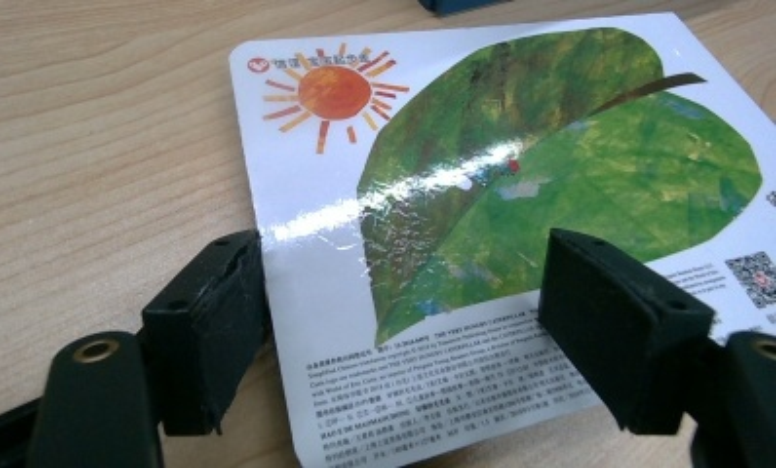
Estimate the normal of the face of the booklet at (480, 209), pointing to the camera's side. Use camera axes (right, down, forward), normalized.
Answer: [0.17, -0.45, -0.88]
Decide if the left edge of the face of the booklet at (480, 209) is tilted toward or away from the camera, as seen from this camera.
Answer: Toward the camera.
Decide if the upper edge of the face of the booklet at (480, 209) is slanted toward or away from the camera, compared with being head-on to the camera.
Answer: Away from the camera.
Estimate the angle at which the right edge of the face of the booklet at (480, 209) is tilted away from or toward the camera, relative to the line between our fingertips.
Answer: 7 degrees away from the camera.
